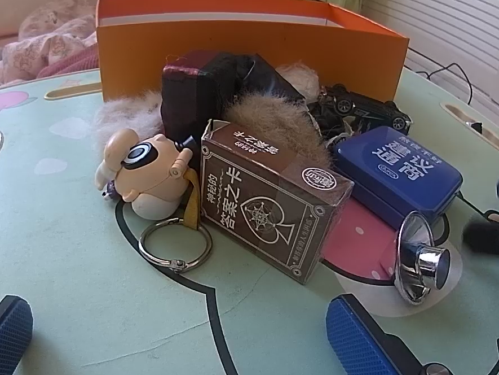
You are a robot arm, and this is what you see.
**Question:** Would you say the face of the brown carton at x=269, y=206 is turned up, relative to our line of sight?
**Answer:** No.

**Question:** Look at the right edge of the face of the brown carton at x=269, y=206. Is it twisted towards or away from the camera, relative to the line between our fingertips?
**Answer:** Towards.

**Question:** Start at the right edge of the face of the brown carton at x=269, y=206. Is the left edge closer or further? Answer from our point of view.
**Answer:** Further.

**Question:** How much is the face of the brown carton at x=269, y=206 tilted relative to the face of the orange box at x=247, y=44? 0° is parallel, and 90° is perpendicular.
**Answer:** 55 degrees.

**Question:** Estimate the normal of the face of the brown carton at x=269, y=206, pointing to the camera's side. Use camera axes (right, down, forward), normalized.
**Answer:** x=-0.53, y=0.42, z=-0.74

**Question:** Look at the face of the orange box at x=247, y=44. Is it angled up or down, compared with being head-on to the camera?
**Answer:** Down.

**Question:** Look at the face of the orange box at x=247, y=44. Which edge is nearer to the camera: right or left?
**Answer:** Left.

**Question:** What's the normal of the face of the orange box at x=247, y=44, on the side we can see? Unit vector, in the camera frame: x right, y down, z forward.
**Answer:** x=0.36, y=0.66, z=-0.66

